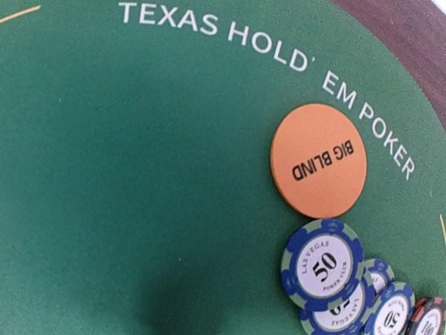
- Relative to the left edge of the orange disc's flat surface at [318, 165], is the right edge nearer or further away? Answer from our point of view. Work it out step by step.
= Normal (right, down, forward): (0.24, -0.09, -0.97)
Result: Further away
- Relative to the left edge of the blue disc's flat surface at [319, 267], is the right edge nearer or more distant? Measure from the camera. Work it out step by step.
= Normal (right, down, forward): (0.11, -0.17, -0.98)
Result: More distant
